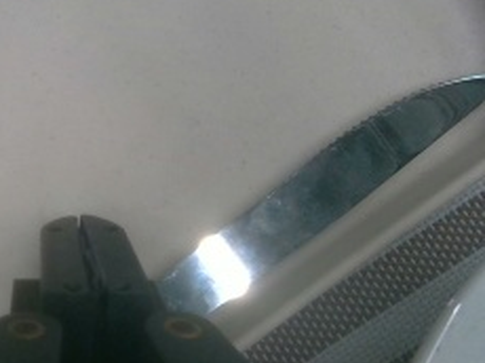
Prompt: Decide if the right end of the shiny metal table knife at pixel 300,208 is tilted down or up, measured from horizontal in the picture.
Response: up

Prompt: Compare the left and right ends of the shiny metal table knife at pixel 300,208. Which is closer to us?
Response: left

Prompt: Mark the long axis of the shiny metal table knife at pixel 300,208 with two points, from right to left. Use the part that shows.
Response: 479,73 and 169,308

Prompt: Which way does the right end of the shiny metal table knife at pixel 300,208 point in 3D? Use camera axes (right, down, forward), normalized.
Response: [0.71, -0.57, 0.41]

